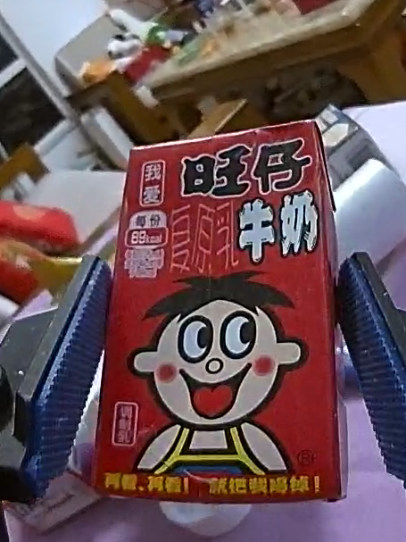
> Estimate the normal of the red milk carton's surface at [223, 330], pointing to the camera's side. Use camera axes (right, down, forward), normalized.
x=-0.24, y=-0.37, z=-0.90
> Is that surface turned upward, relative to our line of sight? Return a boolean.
true
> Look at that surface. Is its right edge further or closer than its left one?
closer
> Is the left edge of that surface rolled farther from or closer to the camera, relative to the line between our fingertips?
farther from the camera
